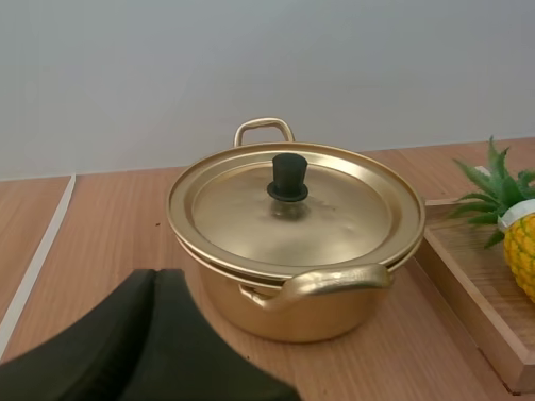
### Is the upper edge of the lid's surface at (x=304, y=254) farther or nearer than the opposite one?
Farther

